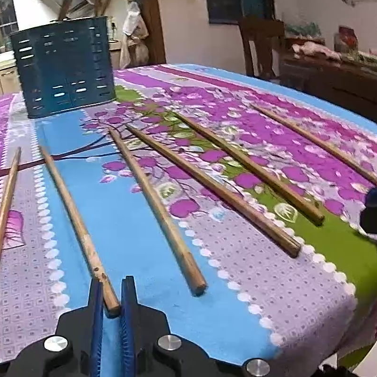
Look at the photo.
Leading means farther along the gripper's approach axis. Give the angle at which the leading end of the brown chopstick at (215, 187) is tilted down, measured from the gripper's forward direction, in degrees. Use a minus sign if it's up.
-17
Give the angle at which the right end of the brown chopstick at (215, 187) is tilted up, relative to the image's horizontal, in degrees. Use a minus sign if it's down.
-37
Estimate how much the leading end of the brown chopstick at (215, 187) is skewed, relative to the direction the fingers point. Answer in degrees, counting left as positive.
21
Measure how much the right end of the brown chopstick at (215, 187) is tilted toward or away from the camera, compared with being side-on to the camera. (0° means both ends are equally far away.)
Toward the camera by 48 deg.
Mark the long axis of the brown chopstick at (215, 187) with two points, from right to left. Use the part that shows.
(299, 254) and (126, 126)
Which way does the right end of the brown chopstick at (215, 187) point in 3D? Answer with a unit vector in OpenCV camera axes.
(0.55, 0.44, -0.71)
